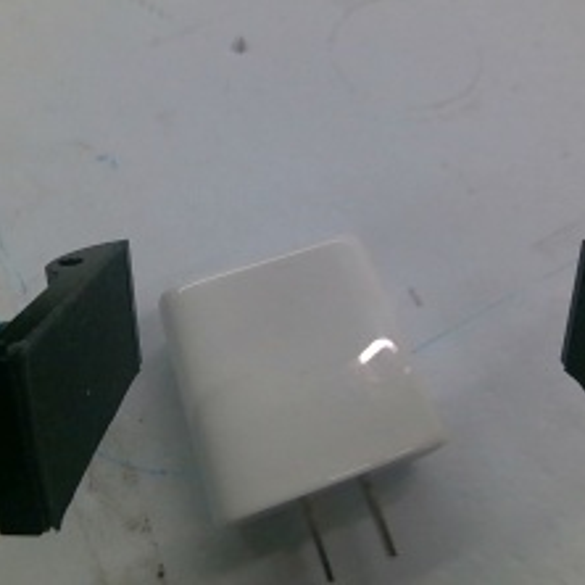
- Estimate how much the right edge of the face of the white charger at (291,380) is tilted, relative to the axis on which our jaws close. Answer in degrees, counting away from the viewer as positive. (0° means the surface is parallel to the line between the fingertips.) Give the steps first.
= Normal (right, down, forward): [0.00, -0.41, -0.91]
Line between the fingertips: [1.00, 0.00, -0.01]
Result: 1
